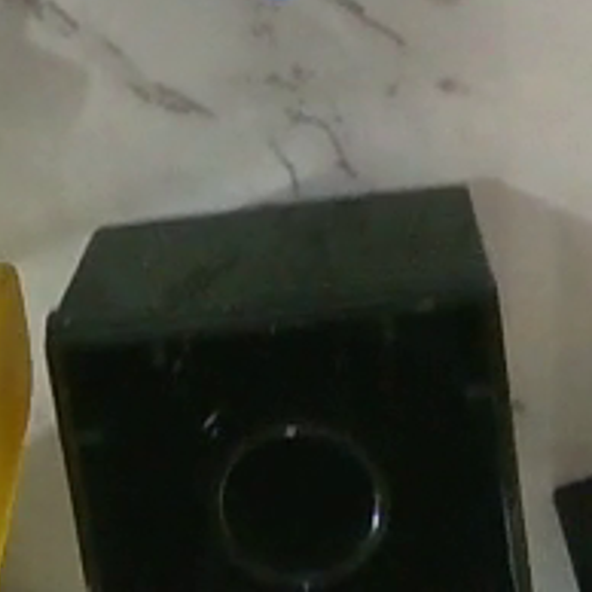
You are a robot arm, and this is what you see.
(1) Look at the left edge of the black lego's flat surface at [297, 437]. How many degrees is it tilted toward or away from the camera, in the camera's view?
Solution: Away by 3°
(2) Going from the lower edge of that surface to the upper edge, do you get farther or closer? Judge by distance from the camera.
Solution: Closer
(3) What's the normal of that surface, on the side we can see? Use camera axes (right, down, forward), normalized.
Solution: x=-0.05, y=0.44, z=-0.90
